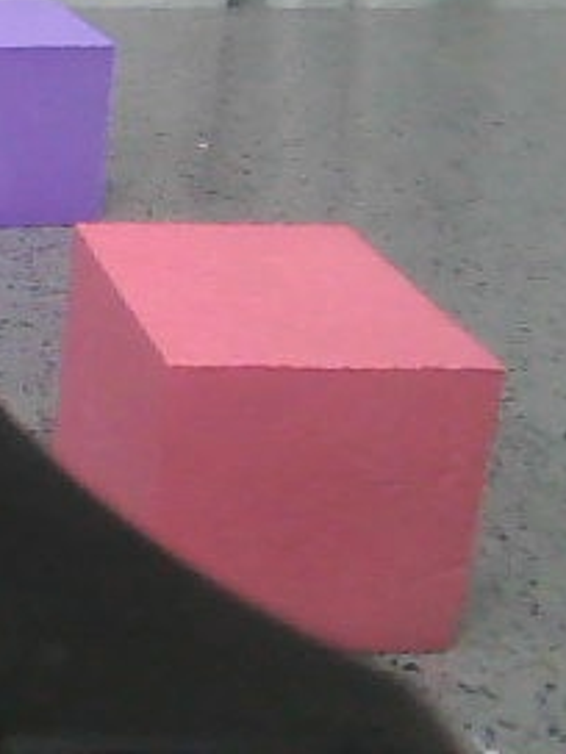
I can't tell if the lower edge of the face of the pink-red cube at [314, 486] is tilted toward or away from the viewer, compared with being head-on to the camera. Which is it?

Away.

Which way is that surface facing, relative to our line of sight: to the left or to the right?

Right.

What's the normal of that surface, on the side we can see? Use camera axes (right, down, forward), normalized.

x=0.35, y=0.49, z=-0.80

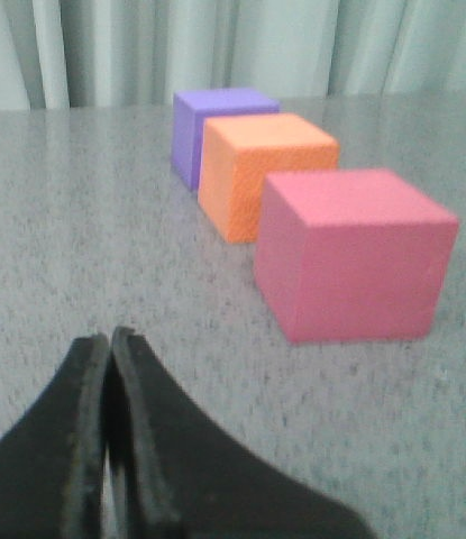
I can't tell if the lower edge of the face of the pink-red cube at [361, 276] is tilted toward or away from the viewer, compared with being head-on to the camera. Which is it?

Away.

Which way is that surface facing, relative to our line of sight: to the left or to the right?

Right.

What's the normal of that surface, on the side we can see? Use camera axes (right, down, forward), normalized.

x=0.20, y=0.51, z=-0.84

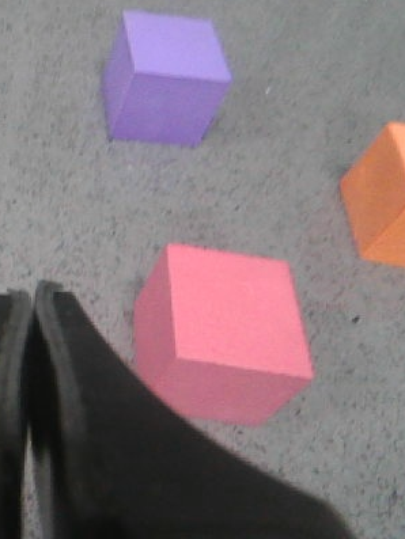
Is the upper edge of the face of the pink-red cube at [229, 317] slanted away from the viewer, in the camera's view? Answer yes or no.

Yes.

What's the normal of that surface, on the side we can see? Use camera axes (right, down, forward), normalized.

x=0.34, y=-0.55, z=-0.76

